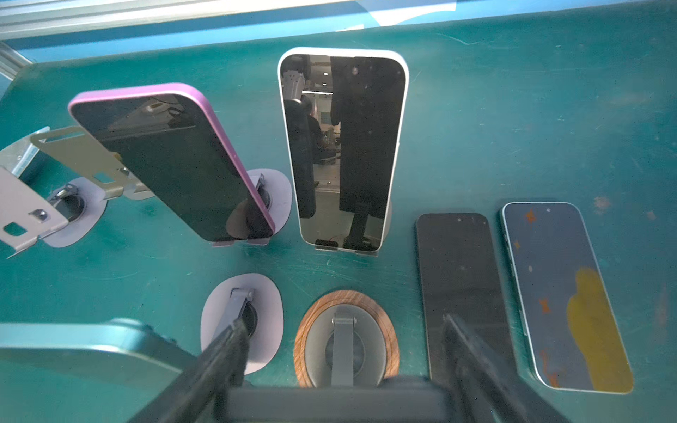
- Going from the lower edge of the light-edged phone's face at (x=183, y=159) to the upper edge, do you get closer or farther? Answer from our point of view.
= Closer.
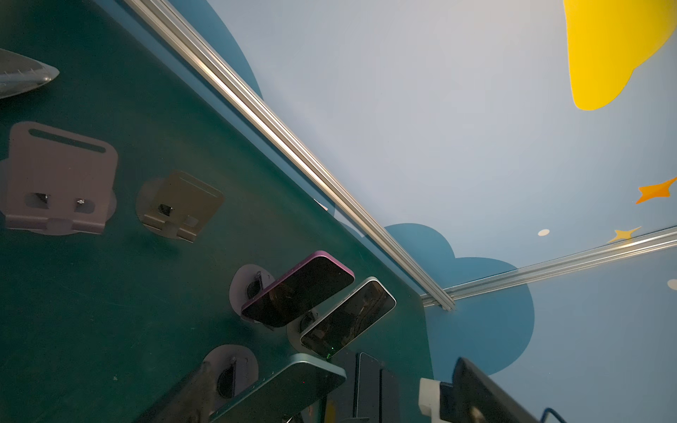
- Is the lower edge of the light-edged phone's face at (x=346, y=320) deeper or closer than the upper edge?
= Deeper.
